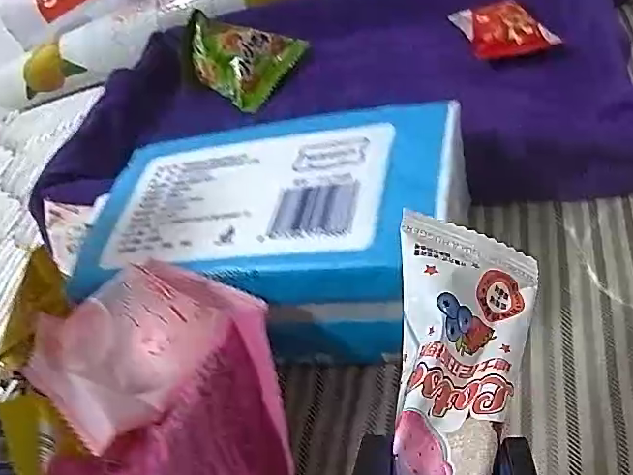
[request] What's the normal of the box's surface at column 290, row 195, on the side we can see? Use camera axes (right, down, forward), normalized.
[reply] (-0.31, -0.66, -0.69)
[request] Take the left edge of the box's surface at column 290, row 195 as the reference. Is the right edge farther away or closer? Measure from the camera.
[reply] closer
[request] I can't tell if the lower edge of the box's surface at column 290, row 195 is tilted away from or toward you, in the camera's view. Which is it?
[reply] toward
